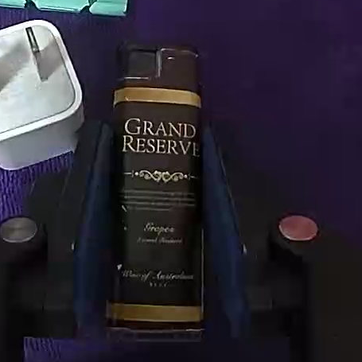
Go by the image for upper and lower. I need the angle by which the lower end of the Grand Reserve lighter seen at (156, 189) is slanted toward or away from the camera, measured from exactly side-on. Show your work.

Ends: lower (160, 329); upper (153, 46)
Axis, upper to lower (right, down, forward): [0.04, 0.97, -0.22]
Result: 13 degrees toward

